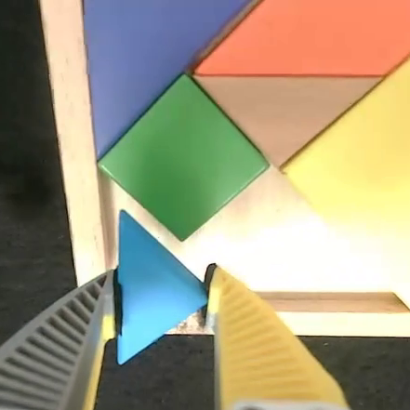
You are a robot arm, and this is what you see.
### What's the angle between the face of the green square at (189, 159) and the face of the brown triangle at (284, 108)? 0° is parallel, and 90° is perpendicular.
4 degrees

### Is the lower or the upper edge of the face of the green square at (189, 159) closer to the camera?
upper

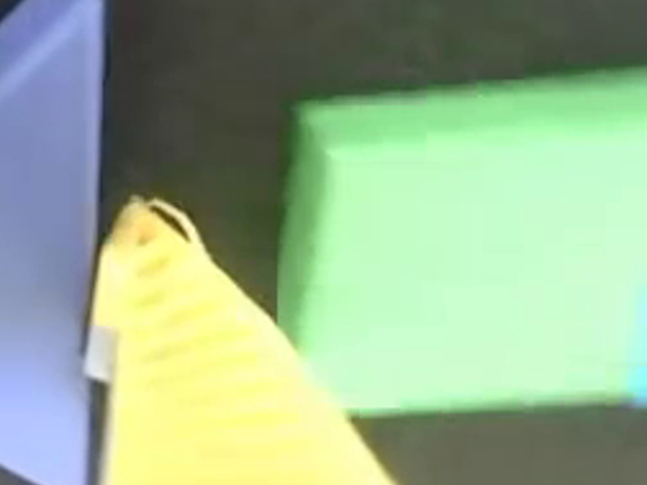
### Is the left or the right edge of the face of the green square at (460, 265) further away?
right

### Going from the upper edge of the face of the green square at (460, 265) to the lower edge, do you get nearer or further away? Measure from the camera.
further away

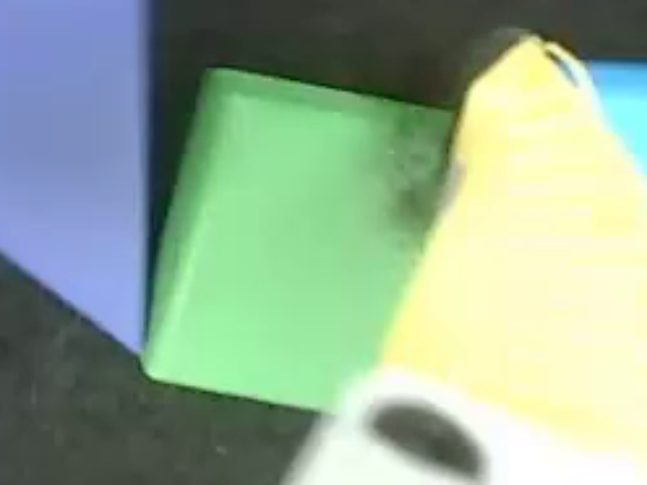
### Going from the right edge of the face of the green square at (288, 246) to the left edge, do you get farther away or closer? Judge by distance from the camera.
closer

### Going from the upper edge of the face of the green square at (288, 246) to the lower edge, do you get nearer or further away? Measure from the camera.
further away

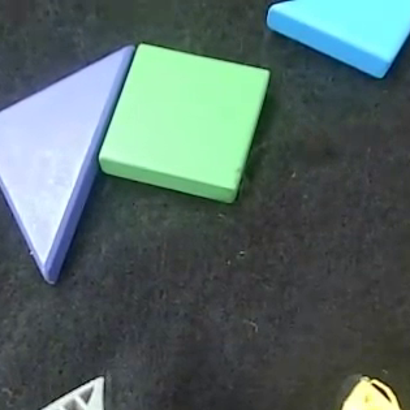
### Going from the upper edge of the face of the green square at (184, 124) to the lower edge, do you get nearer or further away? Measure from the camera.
nearer

